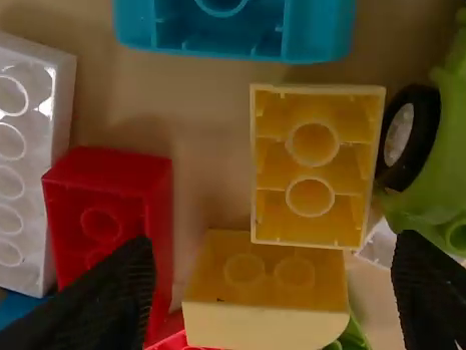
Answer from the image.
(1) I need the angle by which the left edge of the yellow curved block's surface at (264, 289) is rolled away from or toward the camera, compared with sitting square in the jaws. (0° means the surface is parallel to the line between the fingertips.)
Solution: toward by 1°
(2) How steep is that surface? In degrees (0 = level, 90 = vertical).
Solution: 84°
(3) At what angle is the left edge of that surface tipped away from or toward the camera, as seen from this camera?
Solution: 0°
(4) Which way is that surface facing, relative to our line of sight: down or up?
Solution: up
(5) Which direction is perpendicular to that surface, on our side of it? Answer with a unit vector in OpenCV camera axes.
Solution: x=-0.05, y=-0.78, z=-0.62
